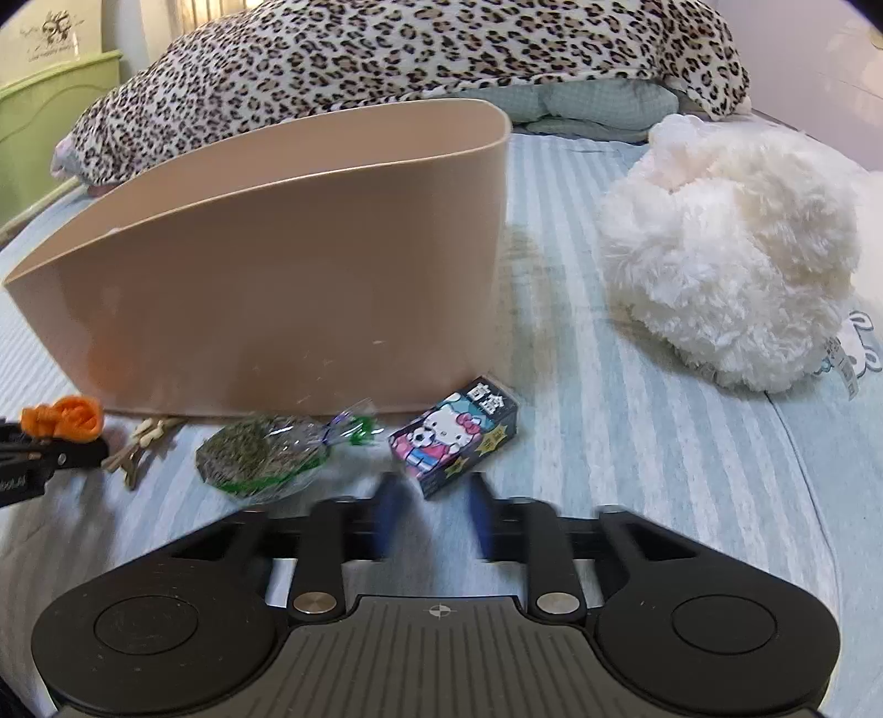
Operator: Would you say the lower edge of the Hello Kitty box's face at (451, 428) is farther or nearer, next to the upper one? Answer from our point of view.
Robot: nearer
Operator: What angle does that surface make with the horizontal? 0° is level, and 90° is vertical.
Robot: 7°
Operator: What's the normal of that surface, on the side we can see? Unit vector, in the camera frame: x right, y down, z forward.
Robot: [-0.05, -0.63, -0.77]
